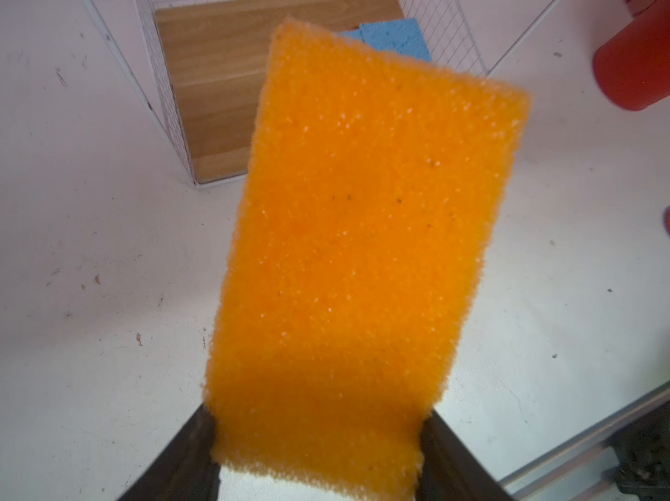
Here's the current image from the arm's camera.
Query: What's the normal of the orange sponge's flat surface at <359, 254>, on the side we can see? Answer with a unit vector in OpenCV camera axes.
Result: x=0.07, y=0.09, z=-0.99
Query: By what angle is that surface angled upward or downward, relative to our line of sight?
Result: 6° down
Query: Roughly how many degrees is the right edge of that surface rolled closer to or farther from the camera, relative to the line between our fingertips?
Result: 1° closer
